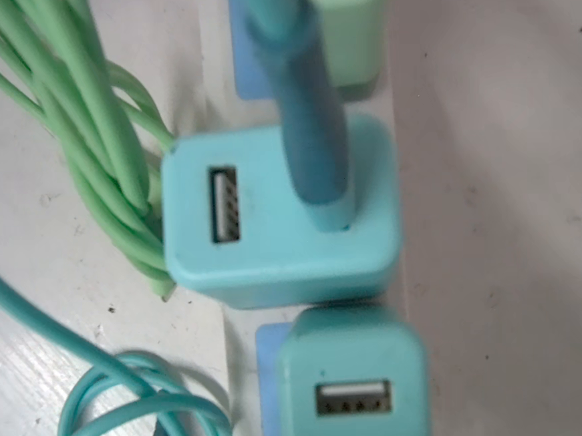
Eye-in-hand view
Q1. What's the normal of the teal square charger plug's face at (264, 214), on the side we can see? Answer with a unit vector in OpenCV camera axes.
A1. x=-0.14, y=-0.23, z=-0.96

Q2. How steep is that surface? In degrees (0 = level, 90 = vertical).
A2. 6 degrees.

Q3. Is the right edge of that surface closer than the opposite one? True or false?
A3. True.

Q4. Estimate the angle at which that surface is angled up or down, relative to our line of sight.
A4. 14 degrees up.

